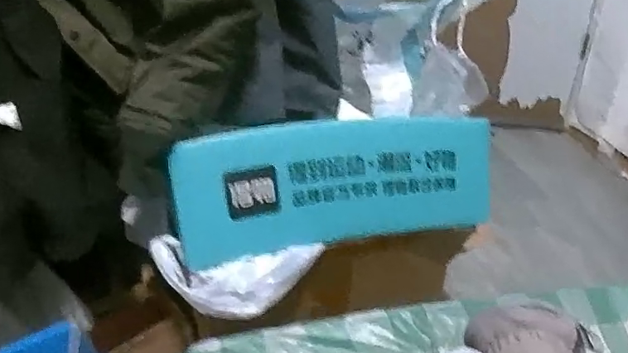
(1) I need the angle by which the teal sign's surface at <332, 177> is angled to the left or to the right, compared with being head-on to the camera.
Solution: 19 deg right
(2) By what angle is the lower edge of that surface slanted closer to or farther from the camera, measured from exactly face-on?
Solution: 7 deg farther
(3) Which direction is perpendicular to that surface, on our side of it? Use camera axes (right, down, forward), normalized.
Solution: (0.29, 0.11, -0.95)
